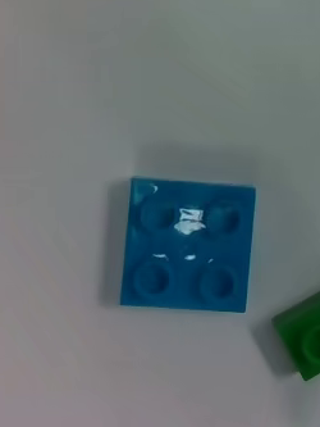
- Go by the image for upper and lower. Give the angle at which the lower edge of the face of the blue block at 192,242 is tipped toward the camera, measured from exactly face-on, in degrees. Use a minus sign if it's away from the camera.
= -8
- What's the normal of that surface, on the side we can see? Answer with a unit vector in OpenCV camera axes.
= (-0.04, 0.10, -0.99)
